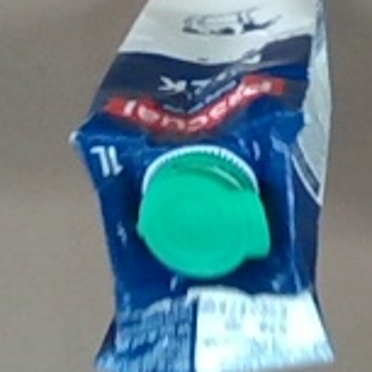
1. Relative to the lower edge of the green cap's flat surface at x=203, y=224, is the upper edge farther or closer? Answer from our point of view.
Closer.
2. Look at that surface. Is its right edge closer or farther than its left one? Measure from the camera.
Closer.
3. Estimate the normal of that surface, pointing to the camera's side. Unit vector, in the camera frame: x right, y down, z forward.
x=-0.21, y=0.40, z=-0.89
